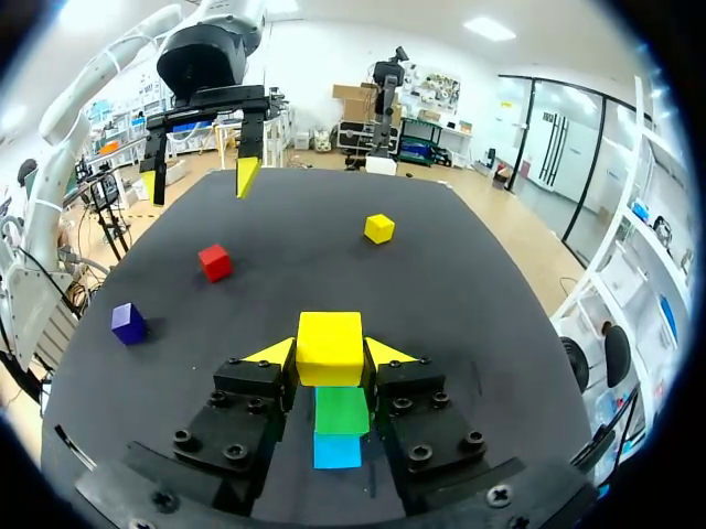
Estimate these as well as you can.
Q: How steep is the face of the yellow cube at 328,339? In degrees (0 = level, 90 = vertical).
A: 5°
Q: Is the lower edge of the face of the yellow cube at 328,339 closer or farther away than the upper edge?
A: closer
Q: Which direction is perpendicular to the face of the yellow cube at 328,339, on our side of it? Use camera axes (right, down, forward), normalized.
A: x=0.04, y=-0.78, z=-0.62
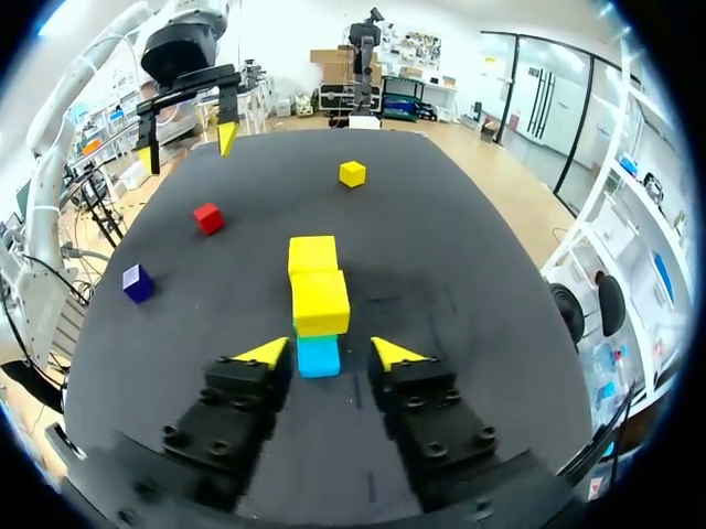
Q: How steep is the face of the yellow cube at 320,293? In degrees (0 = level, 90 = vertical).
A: 4°
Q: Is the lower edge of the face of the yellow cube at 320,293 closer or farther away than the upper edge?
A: closer
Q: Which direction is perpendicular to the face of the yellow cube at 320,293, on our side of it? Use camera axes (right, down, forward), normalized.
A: x=0.06, y=-0.59, z=-0.81
